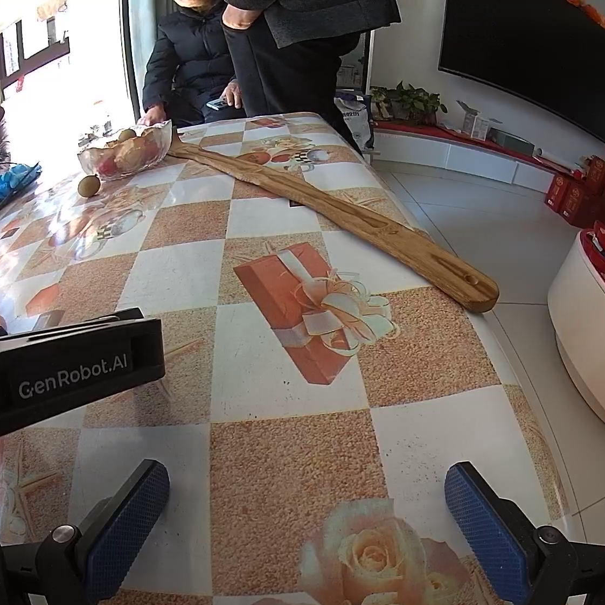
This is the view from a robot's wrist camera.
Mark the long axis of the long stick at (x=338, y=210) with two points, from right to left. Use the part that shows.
(x=495, y=304) and (x=168, y=145)

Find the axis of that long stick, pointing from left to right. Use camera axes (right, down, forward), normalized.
[0.63, 0.51, -0.59]

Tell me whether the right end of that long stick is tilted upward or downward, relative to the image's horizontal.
downward

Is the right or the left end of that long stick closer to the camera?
the right end

